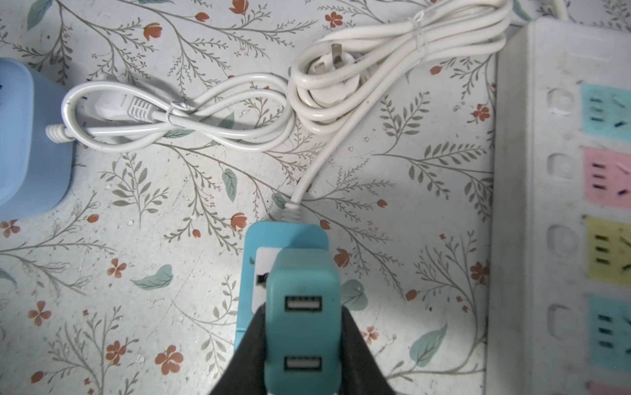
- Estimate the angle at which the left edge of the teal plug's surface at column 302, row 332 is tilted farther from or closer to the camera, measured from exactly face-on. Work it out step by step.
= Normal (right, down, forward): (0.06, -0.04, -1.00)
Result: 0°
